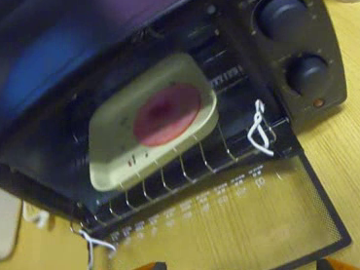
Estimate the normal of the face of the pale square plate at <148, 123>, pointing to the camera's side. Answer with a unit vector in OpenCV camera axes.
[-0.57, -0.48, -0.67]
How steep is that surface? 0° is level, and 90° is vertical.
2°.
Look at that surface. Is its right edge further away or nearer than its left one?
Nearer.
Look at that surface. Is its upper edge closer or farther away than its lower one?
Farther away.
